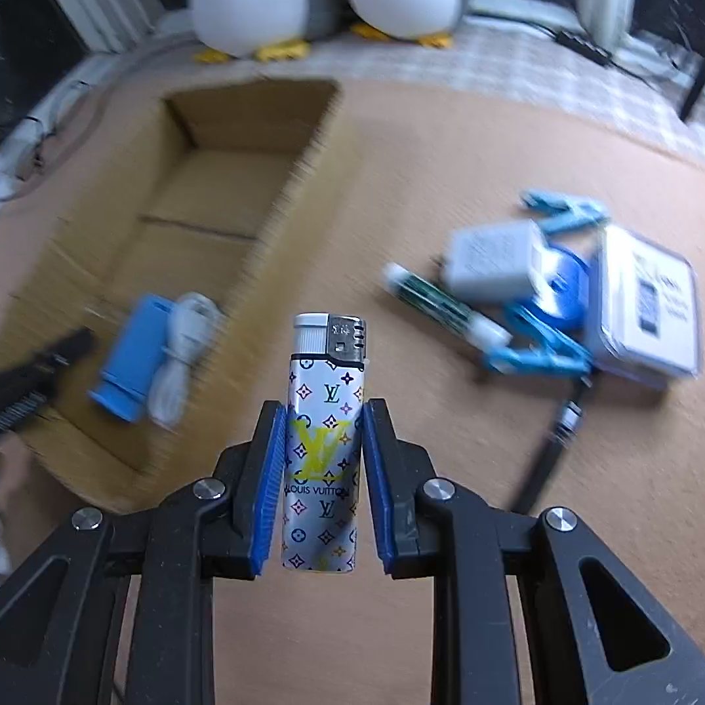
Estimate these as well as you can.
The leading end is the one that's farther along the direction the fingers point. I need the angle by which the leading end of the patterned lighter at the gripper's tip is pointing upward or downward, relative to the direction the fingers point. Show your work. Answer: Ends: upper (333, 314); lower (316, 571)
Axis, lower to upper (right, down, forward): (0.05, -1.00, 0.07)
Fingers: (-0.07, -0.36, 0.93)
Result: Up by 65°.
